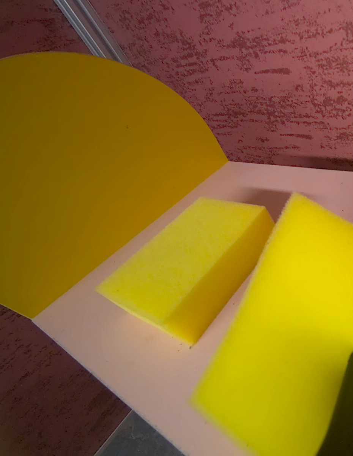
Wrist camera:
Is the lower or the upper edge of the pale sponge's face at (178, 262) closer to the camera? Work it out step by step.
Normal (right, down, forward): x=-0.55, y=-0.69, z=-0.47
Result: The lower edge.
